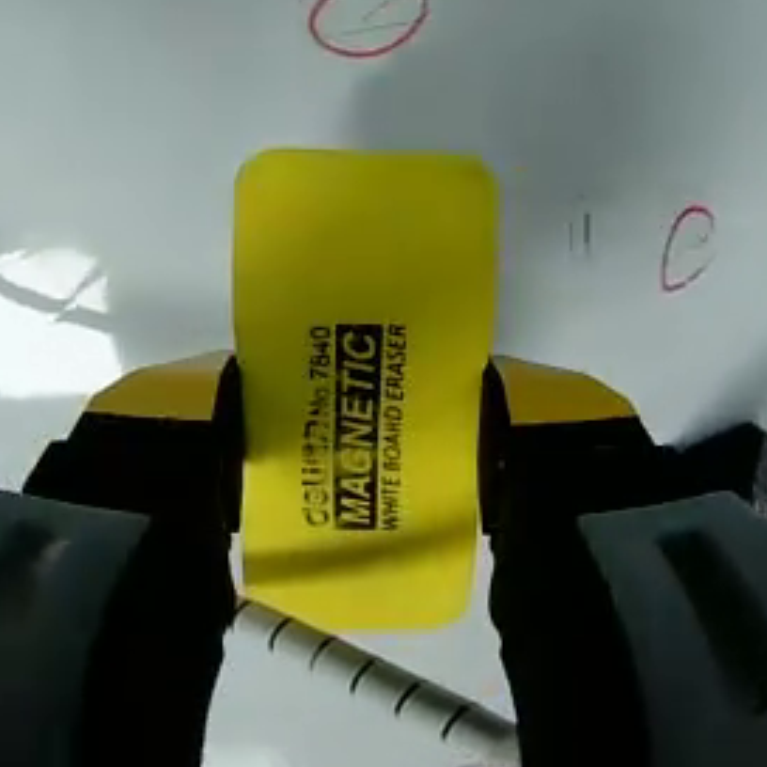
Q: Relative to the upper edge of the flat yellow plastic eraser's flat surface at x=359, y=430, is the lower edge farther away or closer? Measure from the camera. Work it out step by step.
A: Normal (right, down, forward): [0.10, 0.34, -0.94]
Result: Farther away
